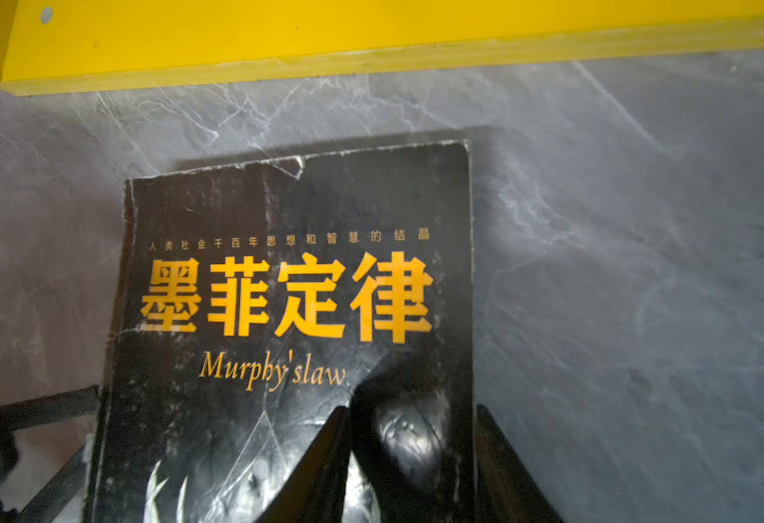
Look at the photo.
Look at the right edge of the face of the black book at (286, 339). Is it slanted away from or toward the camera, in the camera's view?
Toward
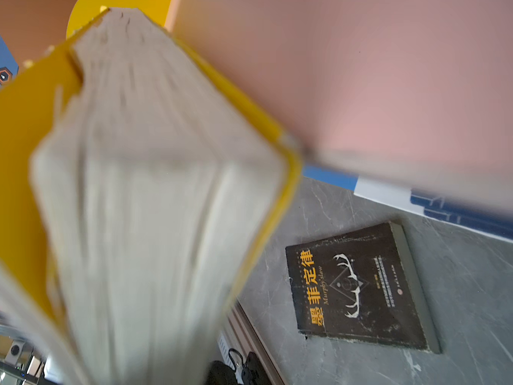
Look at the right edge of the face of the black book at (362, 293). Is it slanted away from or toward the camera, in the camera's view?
Toward
